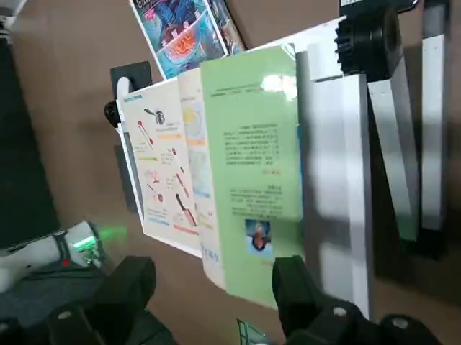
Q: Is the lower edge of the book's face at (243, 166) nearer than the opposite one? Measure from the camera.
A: No.
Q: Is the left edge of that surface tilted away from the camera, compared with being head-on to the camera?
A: Yes.
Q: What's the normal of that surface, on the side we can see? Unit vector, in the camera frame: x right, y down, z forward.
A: [-0.50, 0.22, -0.84]
